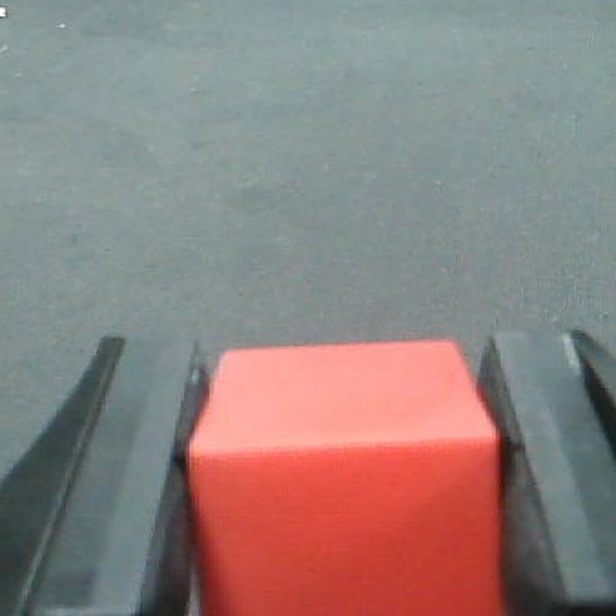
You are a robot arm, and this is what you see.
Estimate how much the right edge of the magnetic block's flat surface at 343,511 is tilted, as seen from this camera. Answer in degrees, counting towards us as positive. 0
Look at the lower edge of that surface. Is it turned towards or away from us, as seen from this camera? away from us
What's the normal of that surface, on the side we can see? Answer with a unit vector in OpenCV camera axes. [-0.03, 0.33, -0.94]
